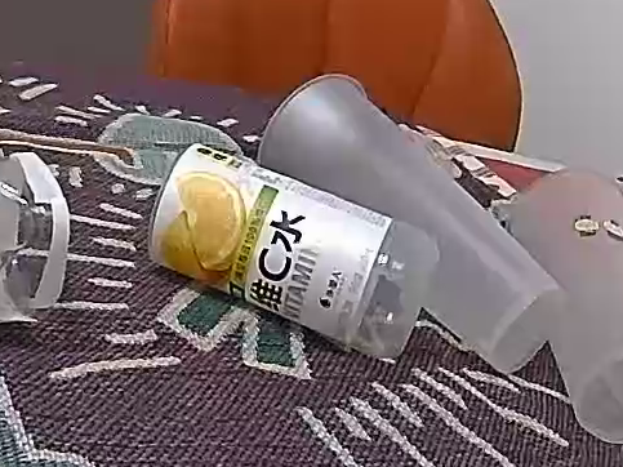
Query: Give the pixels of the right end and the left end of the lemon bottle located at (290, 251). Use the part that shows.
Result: (421, 309) and (156, 197)
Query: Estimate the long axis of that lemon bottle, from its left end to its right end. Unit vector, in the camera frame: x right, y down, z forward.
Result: [0.92, 0.37, -0.11]
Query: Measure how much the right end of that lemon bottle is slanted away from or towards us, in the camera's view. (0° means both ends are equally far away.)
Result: 7 degrees towards
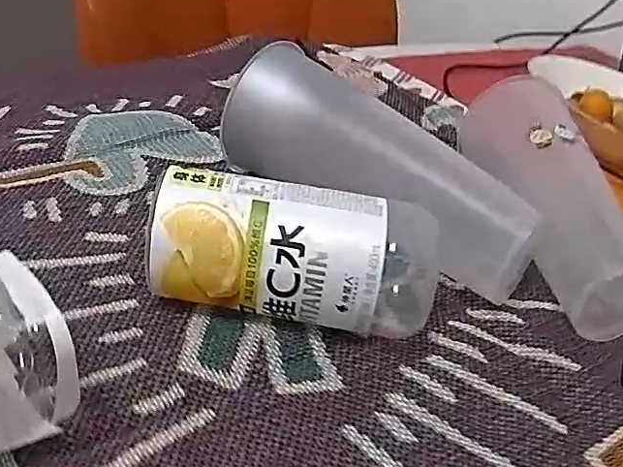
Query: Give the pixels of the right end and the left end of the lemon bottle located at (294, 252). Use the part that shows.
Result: (435, 289) and (150, 218)
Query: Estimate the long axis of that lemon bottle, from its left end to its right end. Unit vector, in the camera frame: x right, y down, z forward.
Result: [0.97, 0.23, 0.04]
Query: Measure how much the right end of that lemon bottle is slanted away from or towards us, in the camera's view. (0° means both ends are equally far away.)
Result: 1 degree away
